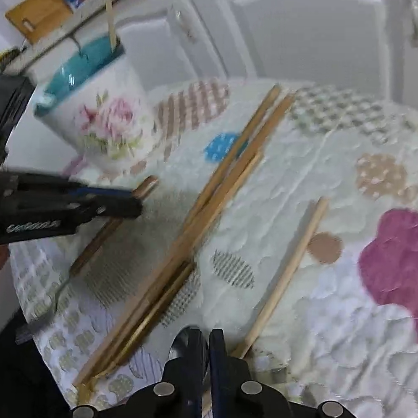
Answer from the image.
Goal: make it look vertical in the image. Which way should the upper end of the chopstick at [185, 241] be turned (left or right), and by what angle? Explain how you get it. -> Ends: upper [297, 97]; lower [82, 391]
Result: turn it 36° left
